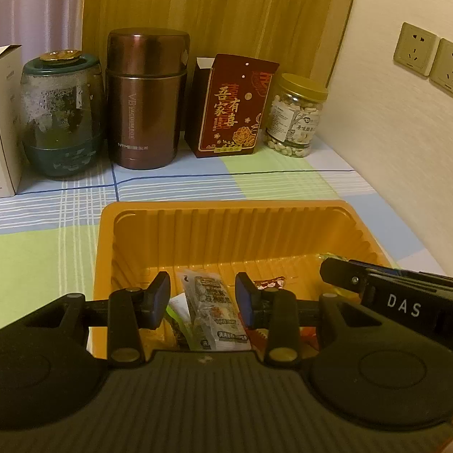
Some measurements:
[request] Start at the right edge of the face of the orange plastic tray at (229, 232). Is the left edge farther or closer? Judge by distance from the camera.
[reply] Closer.
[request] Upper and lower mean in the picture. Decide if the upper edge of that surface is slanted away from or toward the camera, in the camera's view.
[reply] Toward the camera.
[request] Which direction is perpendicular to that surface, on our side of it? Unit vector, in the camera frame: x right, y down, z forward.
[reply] (0.27, 0.52, -0.81)
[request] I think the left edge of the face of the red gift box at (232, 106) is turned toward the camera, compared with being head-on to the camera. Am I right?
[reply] Yes.
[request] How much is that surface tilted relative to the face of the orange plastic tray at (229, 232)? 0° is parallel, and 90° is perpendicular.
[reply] 19 degrees.
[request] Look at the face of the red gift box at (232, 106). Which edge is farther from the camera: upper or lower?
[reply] The lower edge.
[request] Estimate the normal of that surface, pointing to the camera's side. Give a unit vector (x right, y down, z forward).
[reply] (0.41, 0.71, -0.57)
